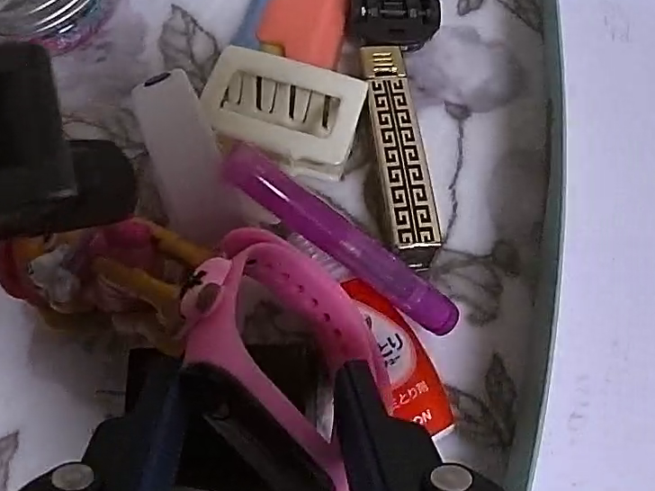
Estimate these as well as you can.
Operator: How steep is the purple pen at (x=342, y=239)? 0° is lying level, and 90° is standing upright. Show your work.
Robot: Ends: left (x=228, y=154); right (x=454, y=326)
Axis, right to left (right, down, forward): [-0.78, -0.59, -0.22]
Up: [-0.03, -0.38, -0.92]
Result: 27°
